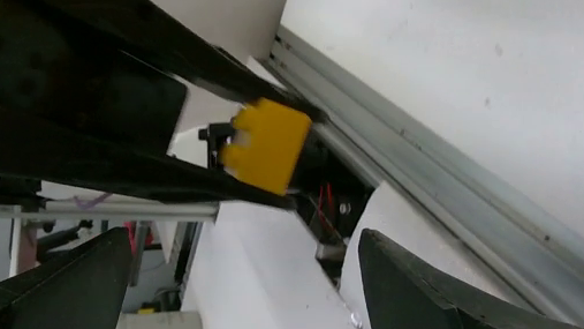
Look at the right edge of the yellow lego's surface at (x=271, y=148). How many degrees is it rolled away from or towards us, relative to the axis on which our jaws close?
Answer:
Away by 6°
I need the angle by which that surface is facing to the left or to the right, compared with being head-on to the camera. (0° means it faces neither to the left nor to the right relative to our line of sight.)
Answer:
Right by 7°
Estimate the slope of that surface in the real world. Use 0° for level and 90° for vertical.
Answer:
70°
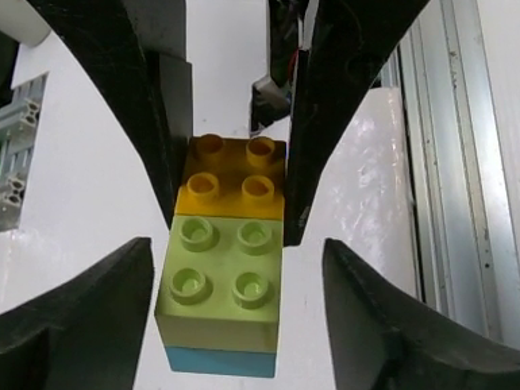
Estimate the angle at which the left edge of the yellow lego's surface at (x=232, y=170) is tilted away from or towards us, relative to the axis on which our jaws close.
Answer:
Towards by 1°
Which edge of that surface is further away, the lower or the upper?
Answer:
Upper
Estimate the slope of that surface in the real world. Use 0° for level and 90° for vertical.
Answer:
37°
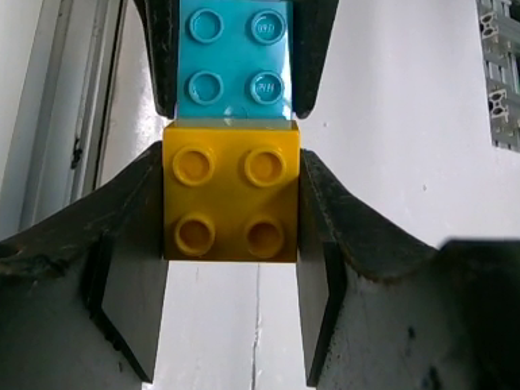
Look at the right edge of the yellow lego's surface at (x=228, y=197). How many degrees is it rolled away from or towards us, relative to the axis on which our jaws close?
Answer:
Away by 1°
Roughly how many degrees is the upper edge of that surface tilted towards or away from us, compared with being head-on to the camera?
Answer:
Towards by 13°
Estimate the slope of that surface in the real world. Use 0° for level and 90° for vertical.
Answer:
38°
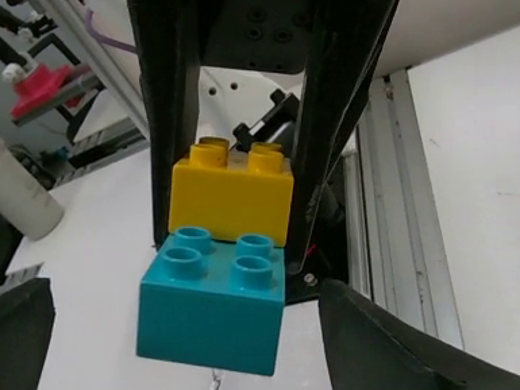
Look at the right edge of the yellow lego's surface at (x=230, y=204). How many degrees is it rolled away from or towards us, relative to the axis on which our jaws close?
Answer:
Towards by 7°
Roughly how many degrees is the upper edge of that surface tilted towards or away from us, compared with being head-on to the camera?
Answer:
Towards by 13°
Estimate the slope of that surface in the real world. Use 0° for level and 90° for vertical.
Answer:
64°
